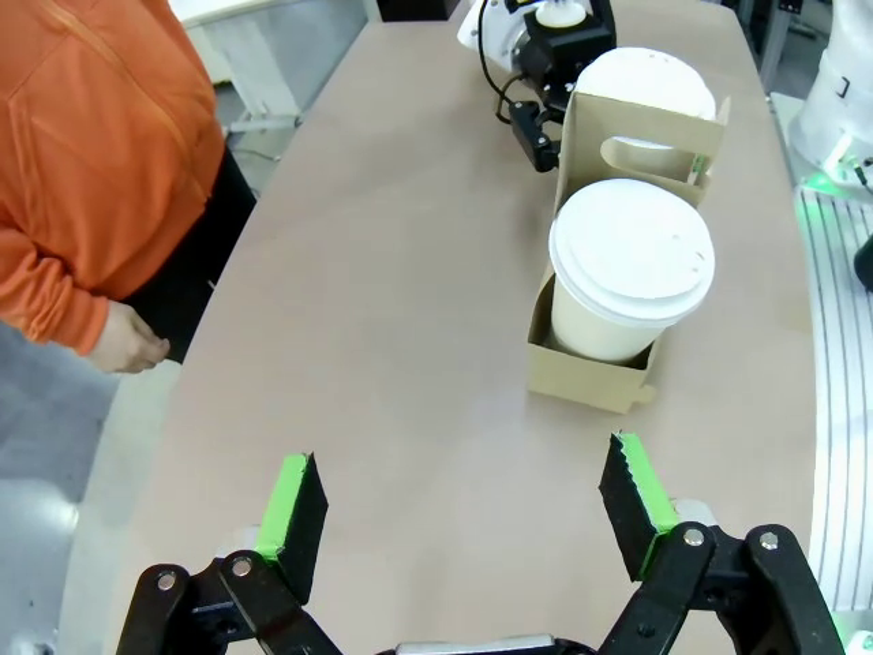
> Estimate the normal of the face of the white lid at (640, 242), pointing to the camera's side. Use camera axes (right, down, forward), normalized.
(-0.15, -0.44, -0.89)
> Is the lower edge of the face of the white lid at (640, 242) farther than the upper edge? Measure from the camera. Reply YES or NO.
NO
